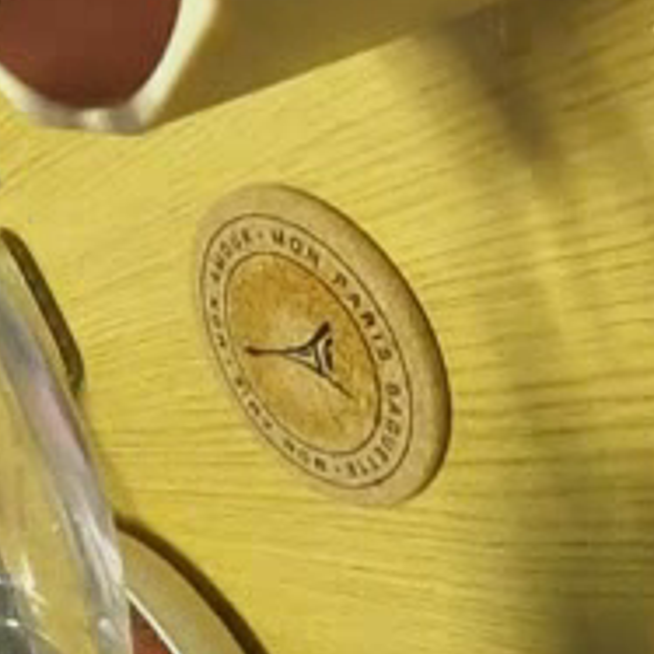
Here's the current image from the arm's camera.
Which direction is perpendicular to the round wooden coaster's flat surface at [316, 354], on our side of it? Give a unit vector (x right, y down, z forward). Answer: (-0.74, 0.36, -0.56)
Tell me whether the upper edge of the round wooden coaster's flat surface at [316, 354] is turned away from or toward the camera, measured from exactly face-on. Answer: toward the camera
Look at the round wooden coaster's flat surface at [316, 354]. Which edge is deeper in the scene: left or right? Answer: the left edge
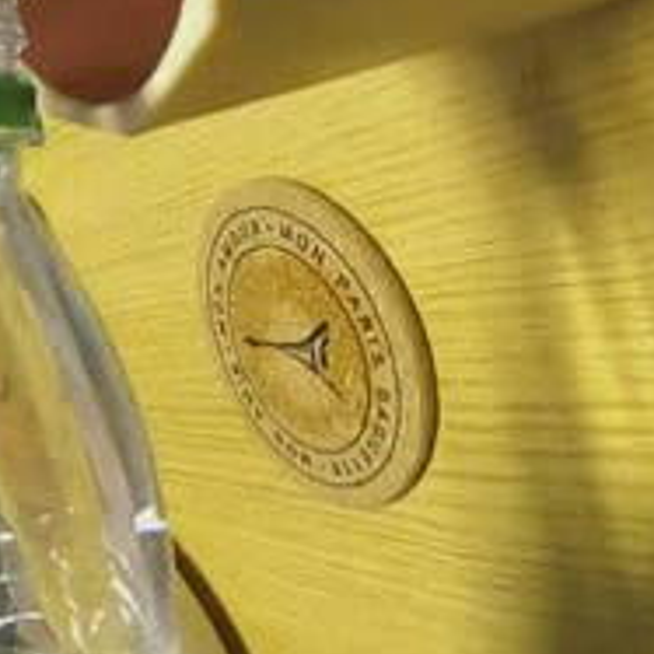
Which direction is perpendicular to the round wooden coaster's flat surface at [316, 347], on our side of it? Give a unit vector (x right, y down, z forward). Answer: (-0.76, 0.27, -0.59)
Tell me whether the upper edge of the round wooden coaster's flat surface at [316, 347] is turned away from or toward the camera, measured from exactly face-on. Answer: toward the camera
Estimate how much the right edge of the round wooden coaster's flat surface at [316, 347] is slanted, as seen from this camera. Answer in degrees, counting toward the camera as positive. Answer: 53
